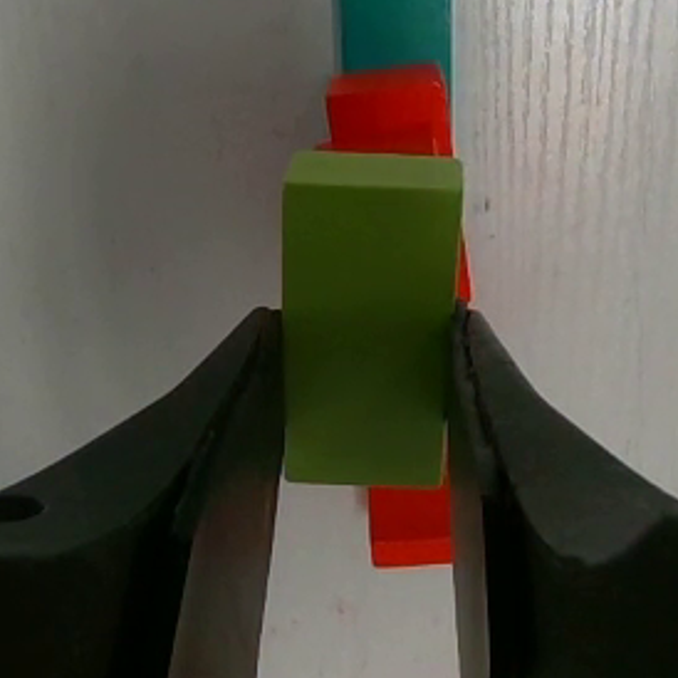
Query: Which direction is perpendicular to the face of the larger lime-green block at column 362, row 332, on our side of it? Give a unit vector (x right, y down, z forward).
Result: x=-0.05, y=0.49, z=-0.87
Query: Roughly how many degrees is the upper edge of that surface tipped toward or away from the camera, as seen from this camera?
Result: Toward the camera by 29°.
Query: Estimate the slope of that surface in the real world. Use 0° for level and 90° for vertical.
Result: 4°.
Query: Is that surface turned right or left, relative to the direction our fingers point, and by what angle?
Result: Right by 1°.
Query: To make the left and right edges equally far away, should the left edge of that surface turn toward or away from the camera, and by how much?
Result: Turn it toward the camera by 2°.
